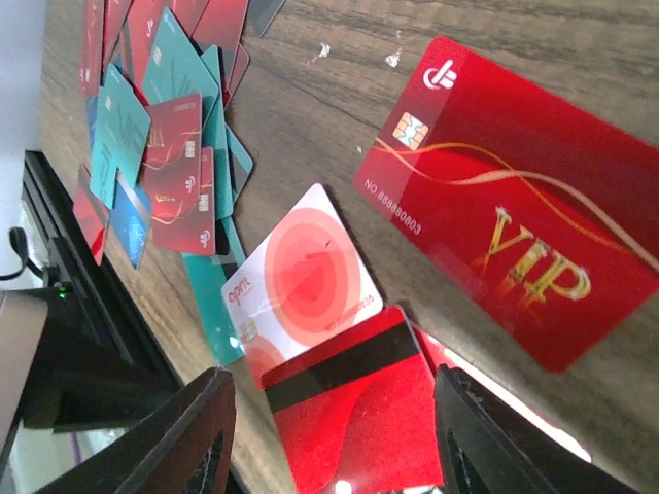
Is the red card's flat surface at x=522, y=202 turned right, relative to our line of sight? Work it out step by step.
Normal (right, down, forward): x=-0.69, y=0.03, z=-0.73
Result: nope

